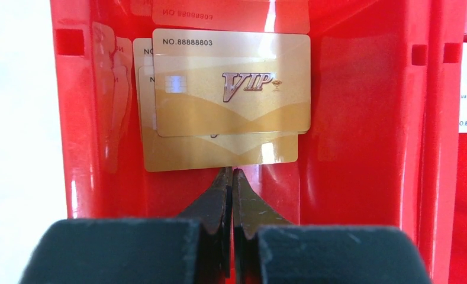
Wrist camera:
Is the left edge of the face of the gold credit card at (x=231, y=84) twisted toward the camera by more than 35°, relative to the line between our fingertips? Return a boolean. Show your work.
Normal (right, down, forward): [0.26, 0.12, -0.96]
Line between the fingertips: [1.00, 0.00, 0.01]
Result: False
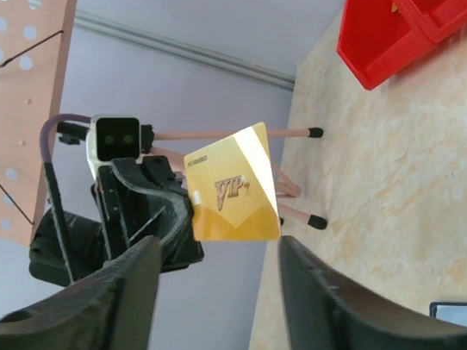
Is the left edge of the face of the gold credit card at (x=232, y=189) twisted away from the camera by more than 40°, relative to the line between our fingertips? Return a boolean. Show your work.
Normal (right, down, forward): [-0.82, 0.02, -0.58]
Line between the fingertips: [1.00, 0.01, 0.02]
Result: True
